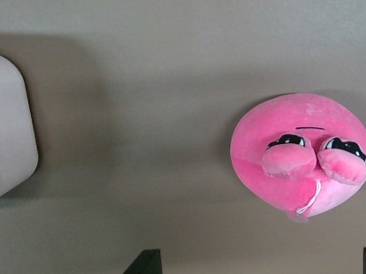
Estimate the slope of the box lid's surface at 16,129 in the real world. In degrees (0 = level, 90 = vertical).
79°
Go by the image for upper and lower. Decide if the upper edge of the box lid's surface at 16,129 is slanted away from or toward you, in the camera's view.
away
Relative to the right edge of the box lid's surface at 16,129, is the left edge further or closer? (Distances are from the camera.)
closer
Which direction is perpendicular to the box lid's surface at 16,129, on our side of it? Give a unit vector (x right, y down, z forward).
x=0.99, y=-0.10, z=-0.11
